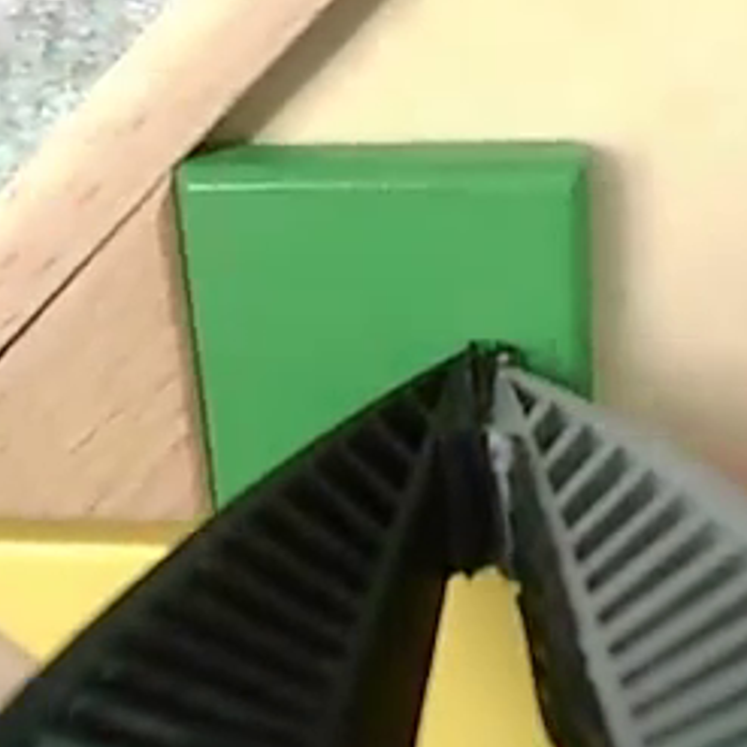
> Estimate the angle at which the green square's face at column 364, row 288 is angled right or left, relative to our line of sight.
11° left
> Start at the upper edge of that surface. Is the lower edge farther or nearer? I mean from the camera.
farther
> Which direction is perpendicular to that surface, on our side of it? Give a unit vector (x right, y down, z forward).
(-0.17, 0.47, -0.87)
